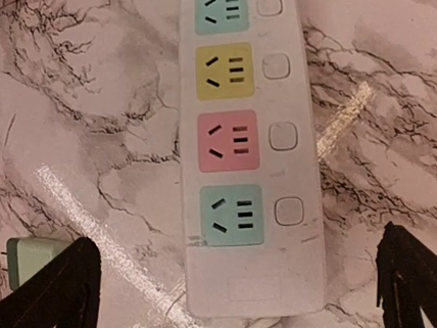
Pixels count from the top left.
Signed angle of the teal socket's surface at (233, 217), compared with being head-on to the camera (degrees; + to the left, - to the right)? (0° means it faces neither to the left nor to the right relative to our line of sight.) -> 6
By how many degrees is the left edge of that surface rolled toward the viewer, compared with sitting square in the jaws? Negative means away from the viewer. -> -6
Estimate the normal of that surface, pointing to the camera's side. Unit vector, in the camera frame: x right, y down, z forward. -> [-0.15, -0.09, -0.99]
